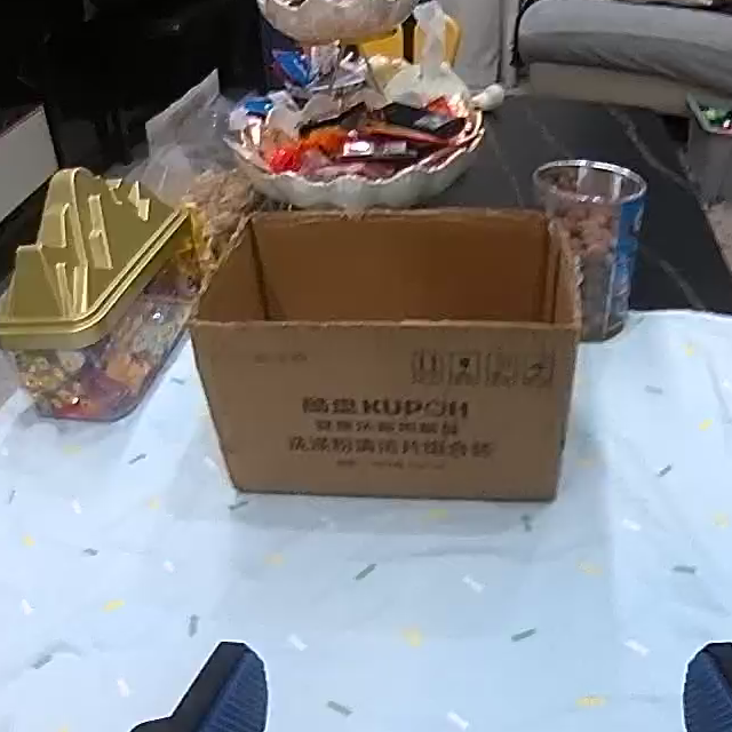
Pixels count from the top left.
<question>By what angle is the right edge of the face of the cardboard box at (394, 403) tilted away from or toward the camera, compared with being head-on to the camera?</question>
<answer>8 degrees toward</answer>
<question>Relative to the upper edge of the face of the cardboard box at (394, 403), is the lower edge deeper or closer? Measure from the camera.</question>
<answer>Deeper</answer>
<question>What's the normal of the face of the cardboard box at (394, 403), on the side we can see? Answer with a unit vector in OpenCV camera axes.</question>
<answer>[-0.14, 0.63, -0.77]</answer>
